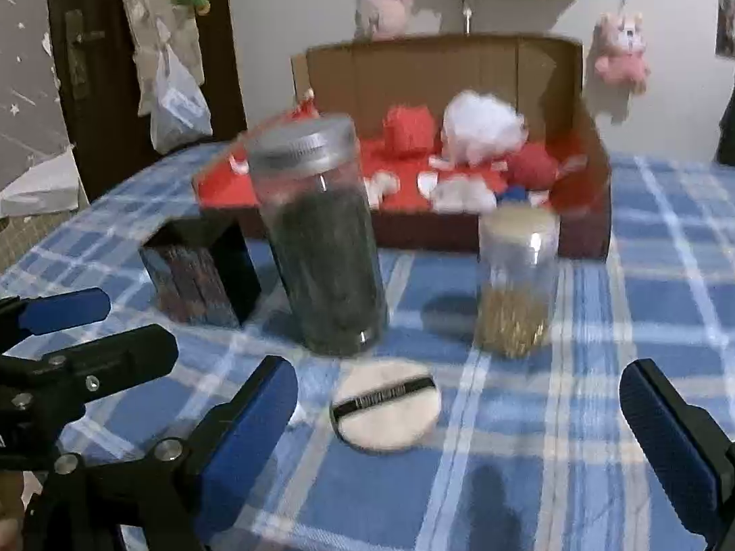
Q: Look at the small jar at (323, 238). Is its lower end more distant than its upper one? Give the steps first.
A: Ends: lower (354, 354); upper (300, 119)
Axis, upper to lower (right, down, forward): [0.16, 0.81, 0.56]
Result: yes
